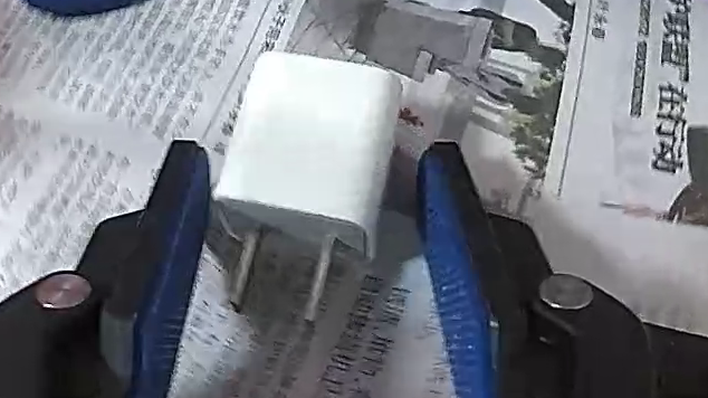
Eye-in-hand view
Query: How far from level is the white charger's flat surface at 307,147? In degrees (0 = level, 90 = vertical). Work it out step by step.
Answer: Normal (right, down, forward): x=-0.03, y=-0.32, z=-0.95
Up: x=-0.04, y=-0.36, z=-0.93
Result: 2°
